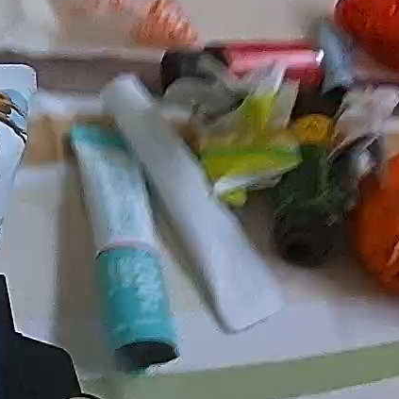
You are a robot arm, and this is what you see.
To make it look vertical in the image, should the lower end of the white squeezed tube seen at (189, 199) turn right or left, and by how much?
Turn it 31 deg left

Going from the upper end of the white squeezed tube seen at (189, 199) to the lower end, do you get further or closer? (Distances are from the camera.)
Closer

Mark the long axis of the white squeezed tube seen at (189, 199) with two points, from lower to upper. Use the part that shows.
(257, 323) and (113, 79)

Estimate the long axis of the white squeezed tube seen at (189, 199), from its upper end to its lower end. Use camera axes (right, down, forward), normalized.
[0.50, 0.79, -0.35]

